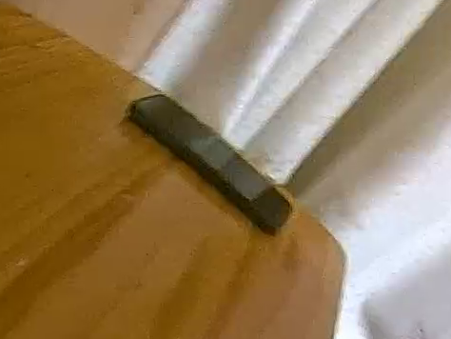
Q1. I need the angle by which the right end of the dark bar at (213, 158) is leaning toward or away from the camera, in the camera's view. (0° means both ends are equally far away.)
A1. 5° toward.

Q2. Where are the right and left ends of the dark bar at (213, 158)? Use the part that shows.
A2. (285, 226) and (135, 97)

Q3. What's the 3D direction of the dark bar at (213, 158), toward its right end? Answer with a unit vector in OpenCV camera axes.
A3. x=0.73, y=0.68, z=-0.07

